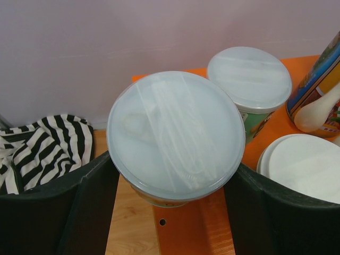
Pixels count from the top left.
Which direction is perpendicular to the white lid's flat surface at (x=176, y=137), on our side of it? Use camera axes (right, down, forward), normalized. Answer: [0.05, -0.44, -0.90]
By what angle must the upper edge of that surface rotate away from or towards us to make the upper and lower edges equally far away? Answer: turn it towards us by 23°
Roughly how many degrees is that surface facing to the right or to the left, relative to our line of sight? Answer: right by 5°
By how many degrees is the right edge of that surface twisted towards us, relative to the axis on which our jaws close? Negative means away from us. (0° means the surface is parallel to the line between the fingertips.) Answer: -4
